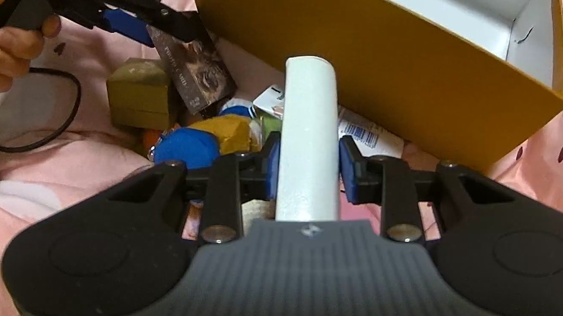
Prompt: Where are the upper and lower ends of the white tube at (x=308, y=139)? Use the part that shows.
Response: (x=310, y=56) and (x=305, y=221)

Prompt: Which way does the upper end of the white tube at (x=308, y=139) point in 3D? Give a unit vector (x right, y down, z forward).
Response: x=0.06, y=-0.95, z=0.32

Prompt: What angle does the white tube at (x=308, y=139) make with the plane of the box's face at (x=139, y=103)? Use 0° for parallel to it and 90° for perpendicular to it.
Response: 56 degrees

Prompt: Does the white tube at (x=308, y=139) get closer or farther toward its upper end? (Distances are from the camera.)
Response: Farther

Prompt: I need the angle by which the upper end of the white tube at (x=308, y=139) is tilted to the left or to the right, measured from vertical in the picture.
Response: 2 degrees to the right

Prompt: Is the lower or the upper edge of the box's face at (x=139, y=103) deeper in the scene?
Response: The lower edge

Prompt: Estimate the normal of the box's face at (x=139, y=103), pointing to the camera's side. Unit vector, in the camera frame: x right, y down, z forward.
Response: x=0.05, y=0.61, z=-0.79

